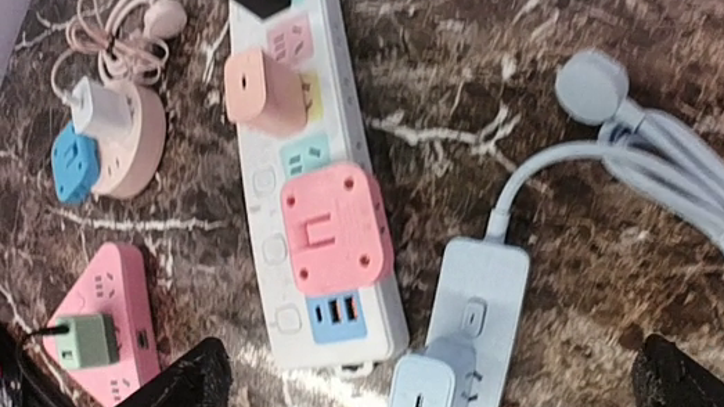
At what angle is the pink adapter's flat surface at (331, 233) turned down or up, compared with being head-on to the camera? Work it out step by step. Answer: Normal (right, down, forward): (-0.42, -0.09, -0.90)
Result: 3° up
